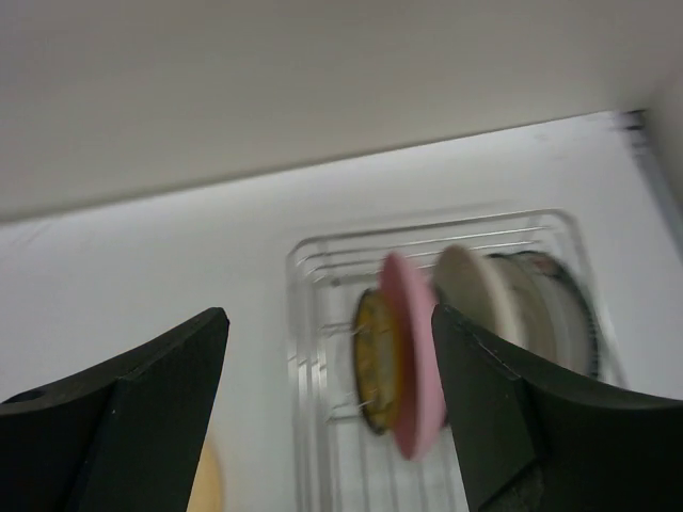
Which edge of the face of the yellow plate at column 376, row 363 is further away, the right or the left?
the left edge
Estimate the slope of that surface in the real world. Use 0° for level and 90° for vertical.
69 deg
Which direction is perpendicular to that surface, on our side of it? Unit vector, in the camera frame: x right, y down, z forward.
(-0.96, 0.03, -0.27)
